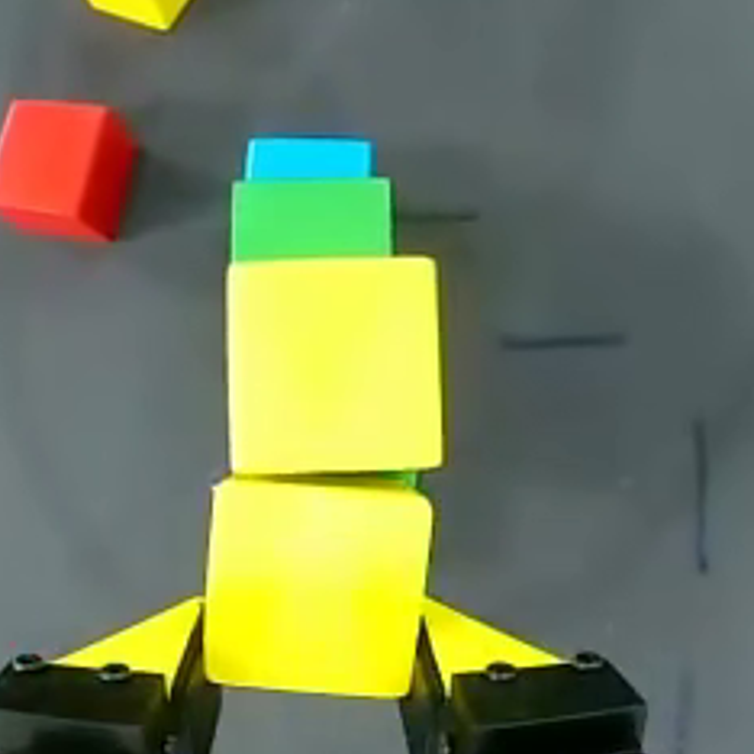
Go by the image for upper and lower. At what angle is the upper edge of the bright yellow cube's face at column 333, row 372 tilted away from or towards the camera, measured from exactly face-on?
2° away

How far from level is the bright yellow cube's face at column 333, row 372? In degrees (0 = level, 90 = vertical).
1°

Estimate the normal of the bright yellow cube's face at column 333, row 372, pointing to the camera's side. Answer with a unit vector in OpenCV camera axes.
(0.03, -0.02, -1.00)

